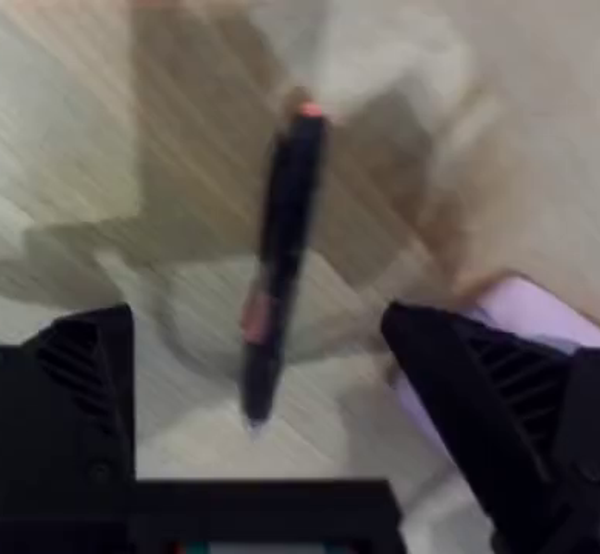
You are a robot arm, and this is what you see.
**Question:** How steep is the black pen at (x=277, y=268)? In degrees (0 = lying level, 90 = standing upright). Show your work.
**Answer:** Ends: lower (x=251, y=428); upper (x=304, y=103)
Axis, upper to lower (right, down, forward): (-0.15, 0.88, 0.45)
Up: (0.38, 0.49, -0.78)
Result: 2°.

